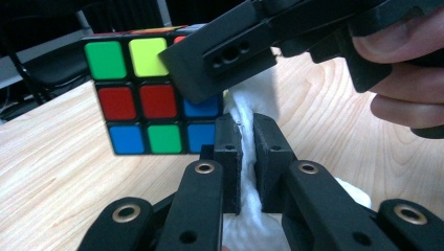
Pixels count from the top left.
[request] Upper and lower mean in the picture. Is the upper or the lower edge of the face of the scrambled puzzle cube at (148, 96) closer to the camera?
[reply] the upper edge
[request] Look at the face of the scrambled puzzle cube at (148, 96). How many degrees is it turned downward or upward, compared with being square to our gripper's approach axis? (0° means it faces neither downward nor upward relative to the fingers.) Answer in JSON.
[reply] {"direction": "down", "degrees": 7}
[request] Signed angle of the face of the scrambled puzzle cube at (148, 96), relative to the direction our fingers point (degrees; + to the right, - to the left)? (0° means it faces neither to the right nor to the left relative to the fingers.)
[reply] -2
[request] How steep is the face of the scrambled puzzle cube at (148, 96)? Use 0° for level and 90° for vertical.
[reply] 75 deg
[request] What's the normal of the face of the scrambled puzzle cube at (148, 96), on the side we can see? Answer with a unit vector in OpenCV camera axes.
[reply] (-0.05, 0.43, -0.90)
